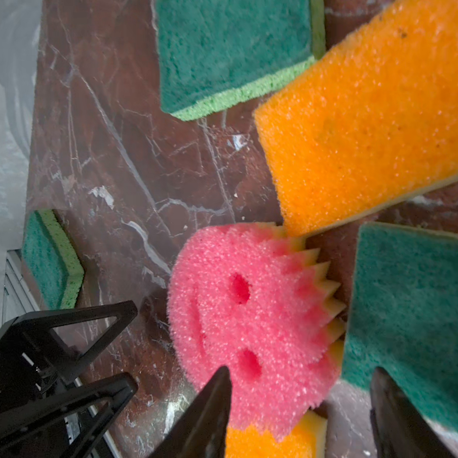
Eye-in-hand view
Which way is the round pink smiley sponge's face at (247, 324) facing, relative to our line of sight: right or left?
Left
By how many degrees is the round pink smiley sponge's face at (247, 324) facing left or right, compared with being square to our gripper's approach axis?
Left by 33 deg
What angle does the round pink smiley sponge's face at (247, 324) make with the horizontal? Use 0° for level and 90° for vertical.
1 deg
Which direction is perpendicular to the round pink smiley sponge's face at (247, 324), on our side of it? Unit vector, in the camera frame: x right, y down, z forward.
[-0.71, 0.05, -0.70]
